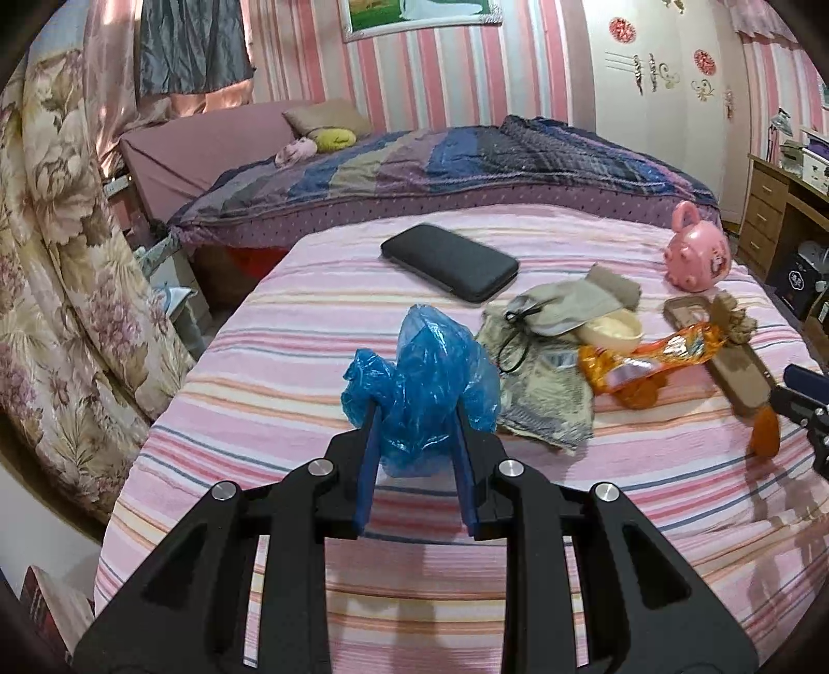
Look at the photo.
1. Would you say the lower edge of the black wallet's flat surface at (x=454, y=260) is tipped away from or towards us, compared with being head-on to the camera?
Towards us.
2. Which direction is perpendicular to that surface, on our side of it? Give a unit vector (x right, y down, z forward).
[-0.13, -0.66, -0.74]
